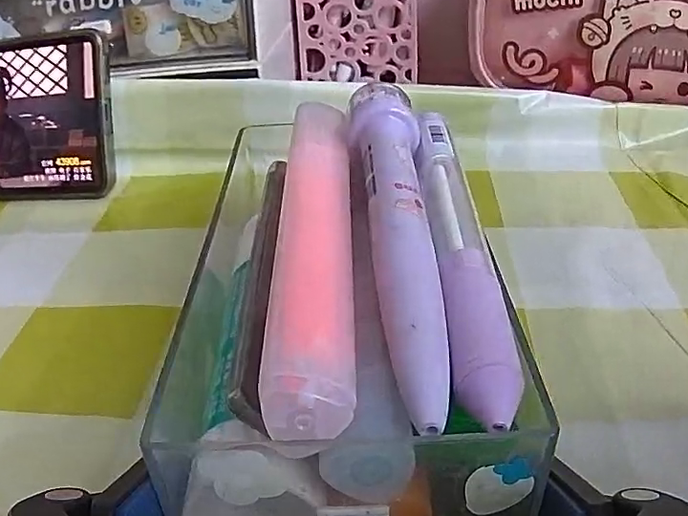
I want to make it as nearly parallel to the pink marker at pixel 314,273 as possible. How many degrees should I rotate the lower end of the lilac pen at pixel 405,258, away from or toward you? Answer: turn it toward me by 3°
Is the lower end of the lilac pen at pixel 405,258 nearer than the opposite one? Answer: yes
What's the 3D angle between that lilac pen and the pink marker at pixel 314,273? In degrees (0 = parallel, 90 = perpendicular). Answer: 3°
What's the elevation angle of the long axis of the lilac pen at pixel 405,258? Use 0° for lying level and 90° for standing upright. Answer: 7°
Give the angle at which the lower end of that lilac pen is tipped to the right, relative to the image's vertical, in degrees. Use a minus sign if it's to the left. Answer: 8
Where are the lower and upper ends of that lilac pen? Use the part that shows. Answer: 428,435 and 379,81
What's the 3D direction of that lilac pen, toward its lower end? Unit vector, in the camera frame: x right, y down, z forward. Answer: x=0.02, y=0.60, z=-0.80
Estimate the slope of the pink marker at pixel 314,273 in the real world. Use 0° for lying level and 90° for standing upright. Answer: 4°
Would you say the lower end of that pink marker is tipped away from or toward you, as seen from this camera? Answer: toward
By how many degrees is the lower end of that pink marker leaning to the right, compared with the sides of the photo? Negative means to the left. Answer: -4
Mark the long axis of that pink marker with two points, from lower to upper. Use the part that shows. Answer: 302,443 and 327,103
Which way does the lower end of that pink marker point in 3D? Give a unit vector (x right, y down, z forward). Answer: x=-0.01, y=0.56, z=-0.83
